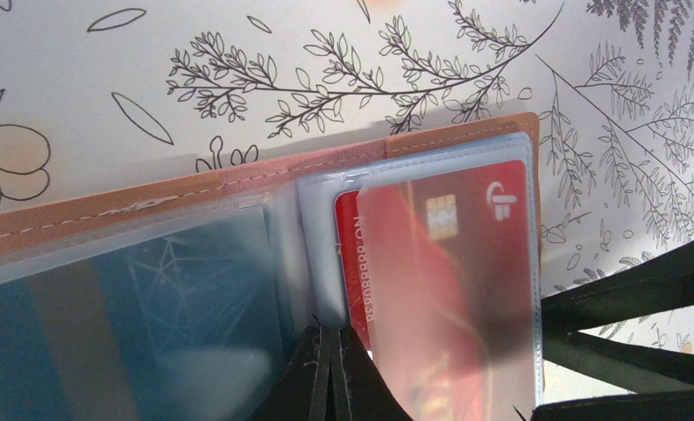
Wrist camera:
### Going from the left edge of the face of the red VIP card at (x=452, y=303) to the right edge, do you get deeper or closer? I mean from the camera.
deeper

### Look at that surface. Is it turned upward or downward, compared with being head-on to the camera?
down

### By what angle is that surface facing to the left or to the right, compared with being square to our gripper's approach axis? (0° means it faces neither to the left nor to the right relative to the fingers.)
right by 19 degrees

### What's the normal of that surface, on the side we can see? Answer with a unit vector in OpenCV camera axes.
(0.36, 0.15, -0.92)

